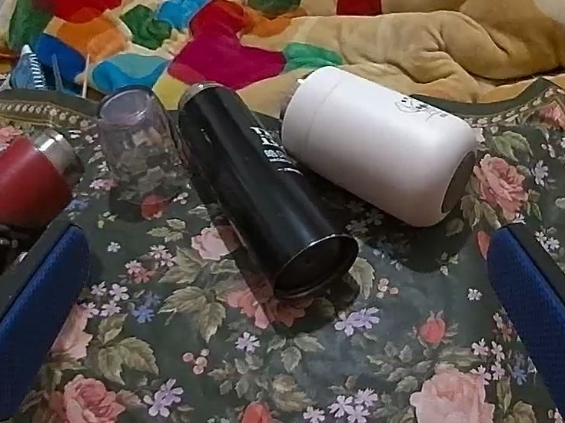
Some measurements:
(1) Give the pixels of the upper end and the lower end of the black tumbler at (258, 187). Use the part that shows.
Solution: (191, 86) and (327, 286)
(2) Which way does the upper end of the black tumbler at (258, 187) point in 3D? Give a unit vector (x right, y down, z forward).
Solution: [-0.46, -0.66, 0.59]
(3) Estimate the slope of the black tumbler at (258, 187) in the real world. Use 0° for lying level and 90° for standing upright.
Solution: 0°
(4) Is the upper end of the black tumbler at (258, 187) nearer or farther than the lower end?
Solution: Farther
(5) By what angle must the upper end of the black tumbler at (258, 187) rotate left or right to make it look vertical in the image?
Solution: Turn it 34° right
